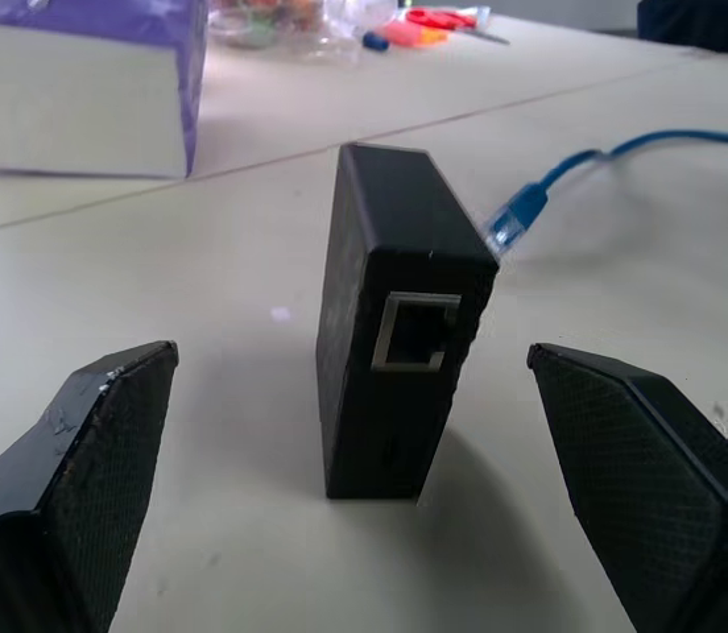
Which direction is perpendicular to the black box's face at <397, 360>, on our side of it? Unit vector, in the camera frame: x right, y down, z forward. [0.06, 0.56, -0.83]
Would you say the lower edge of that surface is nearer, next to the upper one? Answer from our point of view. No.
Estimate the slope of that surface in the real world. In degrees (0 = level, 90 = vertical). 86 degrees.
